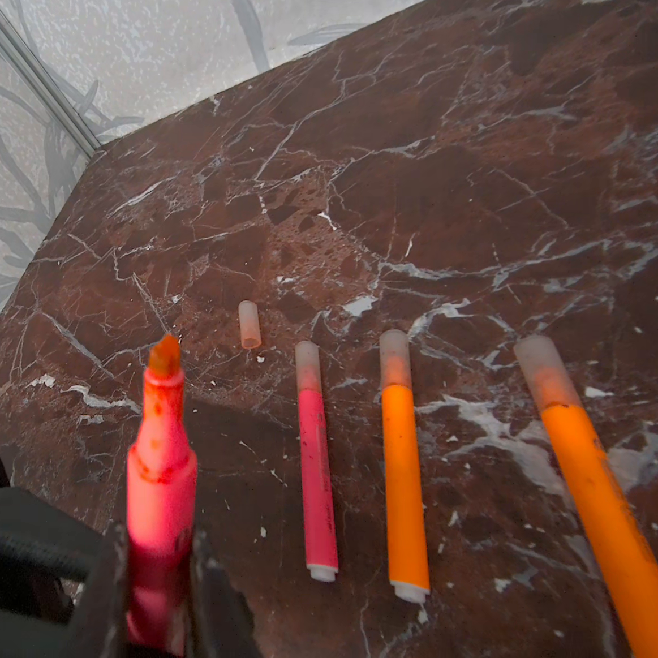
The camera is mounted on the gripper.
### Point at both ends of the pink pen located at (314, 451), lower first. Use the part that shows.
(322, 581) and (306, 341)

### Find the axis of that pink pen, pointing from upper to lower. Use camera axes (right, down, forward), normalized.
x=0.08, y=0.82, z=-0.56

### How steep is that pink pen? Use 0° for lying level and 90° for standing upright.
0°

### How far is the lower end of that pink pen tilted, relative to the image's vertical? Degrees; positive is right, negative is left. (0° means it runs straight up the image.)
4

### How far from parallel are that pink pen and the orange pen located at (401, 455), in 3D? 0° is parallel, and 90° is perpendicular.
5°

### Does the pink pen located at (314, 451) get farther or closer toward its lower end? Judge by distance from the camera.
closer

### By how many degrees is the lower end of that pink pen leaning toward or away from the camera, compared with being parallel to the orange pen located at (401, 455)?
toward by 1°

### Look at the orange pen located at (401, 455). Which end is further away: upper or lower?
upper

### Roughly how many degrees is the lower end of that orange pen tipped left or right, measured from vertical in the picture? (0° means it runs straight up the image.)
right by 5°

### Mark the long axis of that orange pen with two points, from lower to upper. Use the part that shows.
(413, 602) and (390, 330)

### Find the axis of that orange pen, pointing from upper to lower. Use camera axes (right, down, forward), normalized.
x=-0.01, y=0.84, z=-0.55

